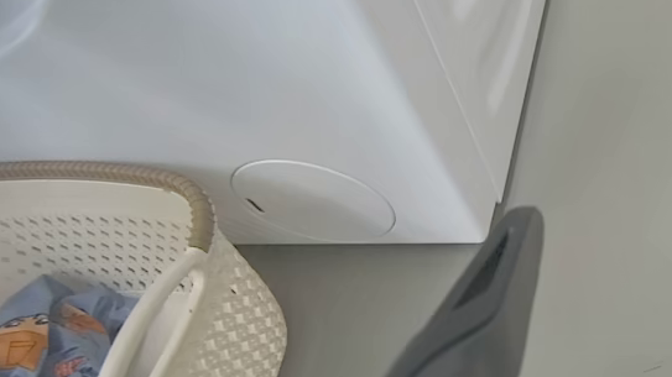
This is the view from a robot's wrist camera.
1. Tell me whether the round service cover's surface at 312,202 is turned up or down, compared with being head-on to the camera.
Down
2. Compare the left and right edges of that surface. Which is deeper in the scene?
Left
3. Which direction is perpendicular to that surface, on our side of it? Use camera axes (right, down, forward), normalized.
x=-0.28, y=0.82, z=-0.50
